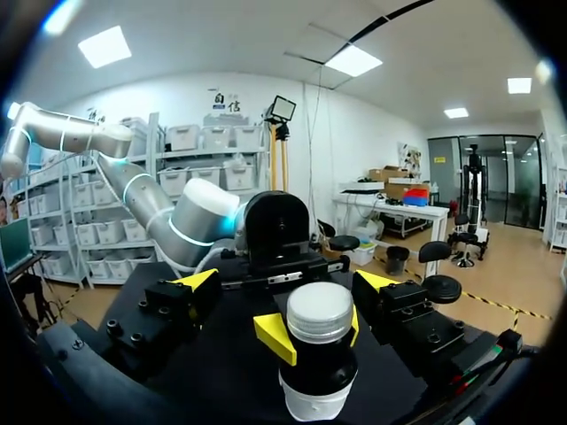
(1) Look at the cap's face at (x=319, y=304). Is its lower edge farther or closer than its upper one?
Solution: Closer.
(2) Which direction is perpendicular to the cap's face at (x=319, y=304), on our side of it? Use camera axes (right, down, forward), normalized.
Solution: x=-0.12, y=-0.94, z=-0.31
